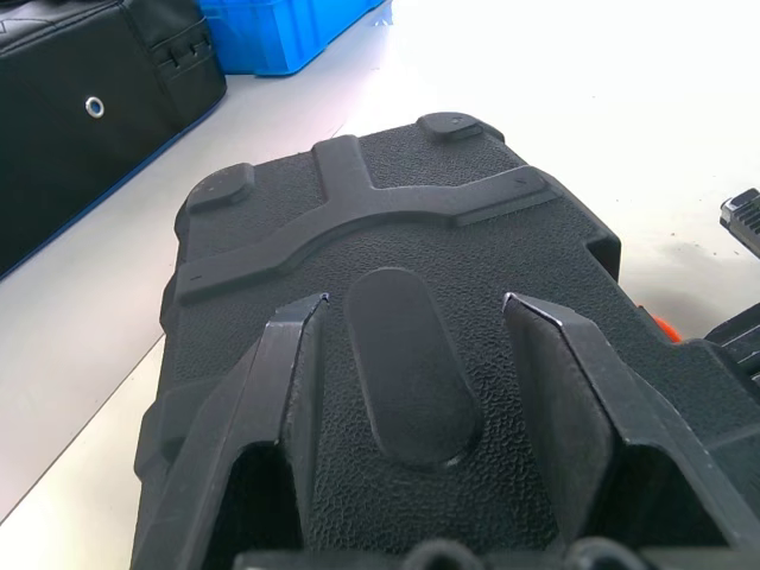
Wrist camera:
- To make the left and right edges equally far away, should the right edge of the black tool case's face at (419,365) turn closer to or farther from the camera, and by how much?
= turn it farther from the camera by 8 degrees
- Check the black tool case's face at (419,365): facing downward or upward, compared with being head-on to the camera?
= upward
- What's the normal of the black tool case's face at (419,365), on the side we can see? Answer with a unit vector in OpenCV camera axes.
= [-0.19, -0.69, -0.70]
